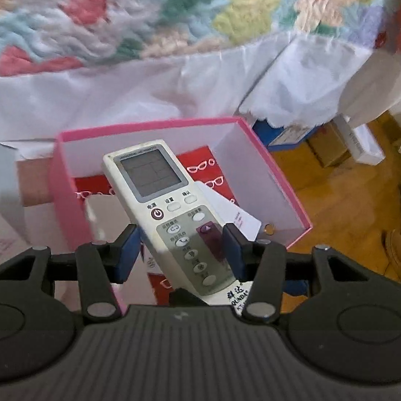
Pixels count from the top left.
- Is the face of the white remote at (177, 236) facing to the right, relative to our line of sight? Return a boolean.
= True
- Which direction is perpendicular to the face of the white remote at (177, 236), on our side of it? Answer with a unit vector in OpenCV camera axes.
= x=0.25, y=-0.25, z=-0.94
